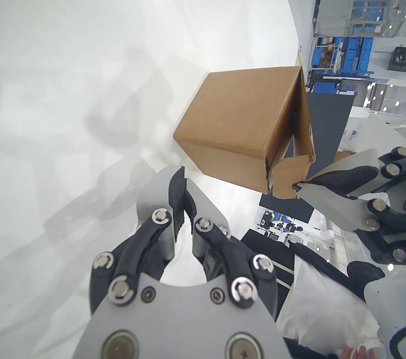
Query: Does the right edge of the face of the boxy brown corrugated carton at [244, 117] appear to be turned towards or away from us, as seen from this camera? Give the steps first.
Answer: Normal (right, down, forward): x=-0.34, y=-0.40, z=-0.85
Result: Towards us
